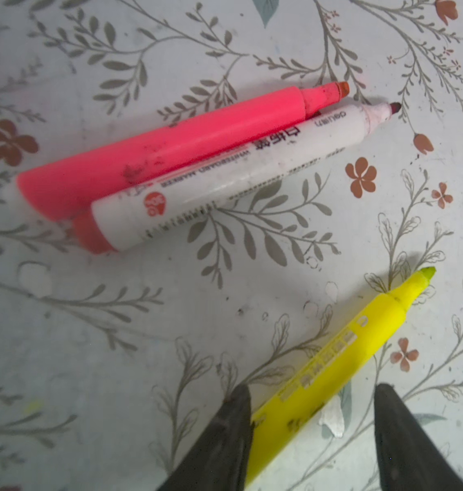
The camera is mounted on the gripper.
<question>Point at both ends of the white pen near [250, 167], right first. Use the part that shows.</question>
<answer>[399, 103] and [79, 242]</answer>
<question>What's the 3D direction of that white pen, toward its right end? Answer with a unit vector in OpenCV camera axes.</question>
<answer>x=0.89, y=-0.45, z=0.02</answer>
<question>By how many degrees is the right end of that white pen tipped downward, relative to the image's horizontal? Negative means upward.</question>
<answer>-23</answer>
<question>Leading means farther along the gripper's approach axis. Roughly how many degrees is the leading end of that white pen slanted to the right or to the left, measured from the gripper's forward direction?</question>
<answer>right by 63°</answer>
